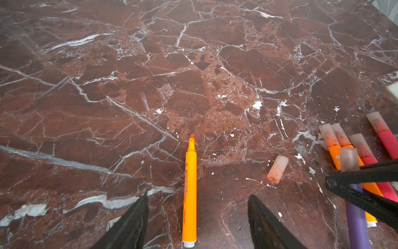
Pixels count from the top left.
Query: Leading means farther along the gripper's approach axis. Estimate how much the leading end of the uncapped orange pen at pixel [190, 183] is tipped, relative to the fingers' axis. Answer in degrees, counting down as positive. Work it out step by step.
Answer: Ends: upper [191, 134]; lower [189, 248]
Axis, lower to upper (right, down, forward): [0.00, -0.89, 0.45]
Fingers: [-0.02, -0.45, 0.89]
Result: -36
